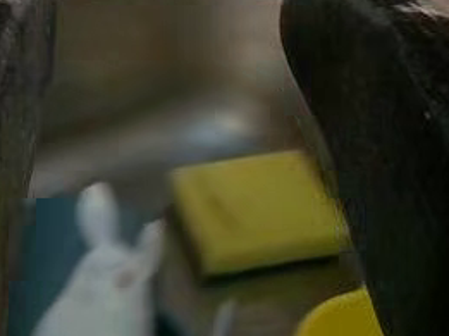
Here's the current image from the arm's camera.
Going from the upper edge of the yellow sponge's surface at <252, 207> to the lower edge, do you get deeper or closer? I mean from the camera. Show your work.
Normal (right, down, forward): x=0.17, y=-0.68, z=-0.72
Result: closer

